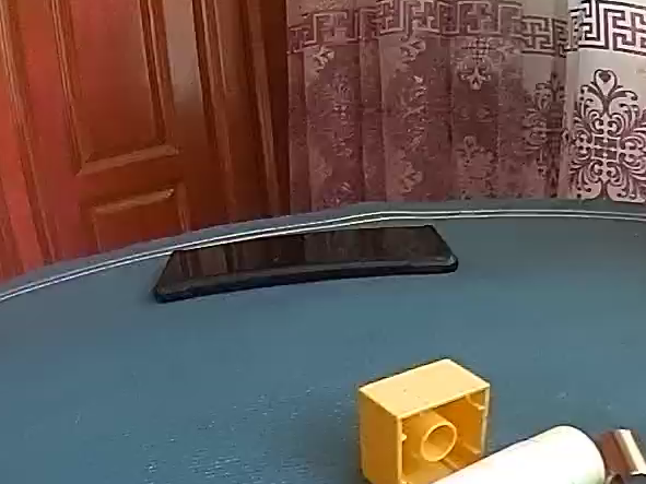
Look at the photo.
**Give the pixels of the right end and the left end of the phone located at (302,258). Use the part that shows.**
(456,249) and (150,281)

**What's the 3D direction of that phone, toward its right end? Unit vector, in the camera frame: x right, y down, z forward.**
[1.00, -0.09, 0.05]

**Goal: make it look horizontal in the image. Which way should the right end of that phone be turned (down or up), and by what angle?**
Turn it 6 degrees down

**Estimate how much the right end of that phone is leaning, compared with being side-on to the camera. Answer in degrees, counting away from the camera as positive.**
1

